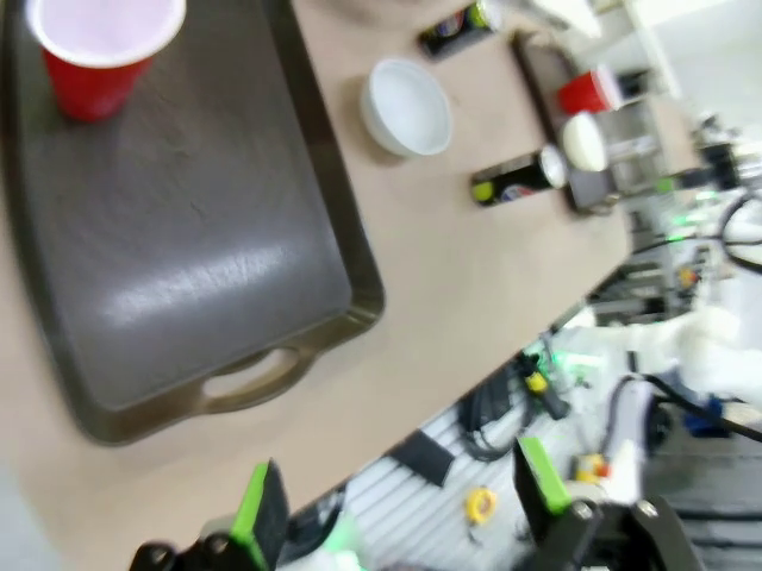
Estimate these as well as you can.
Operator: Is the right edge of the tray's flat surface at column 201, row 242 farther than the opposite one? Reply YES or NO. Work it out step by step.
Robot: Normal (right, down, forward): (0.64, -0.10, -0.76)
Result: YES
